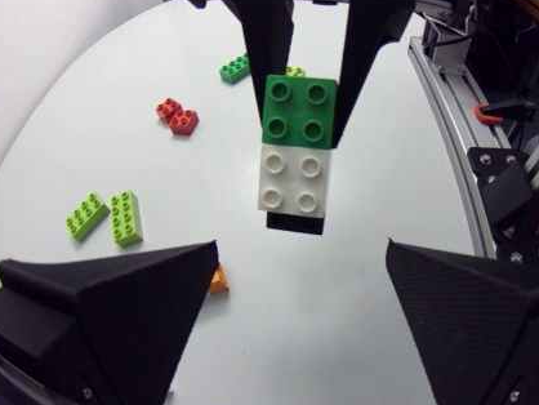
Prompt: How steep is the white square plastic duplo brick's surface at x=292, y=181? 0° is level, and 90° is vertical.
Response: 43 degrees

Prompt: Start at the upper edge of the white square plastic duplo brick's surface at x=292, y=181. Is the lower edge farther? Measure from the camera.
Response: yes

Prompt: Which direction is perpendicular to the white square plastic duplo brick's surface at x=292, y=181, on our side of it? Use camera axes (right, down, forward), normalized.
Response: (-0.19, 0.22, -0.96)

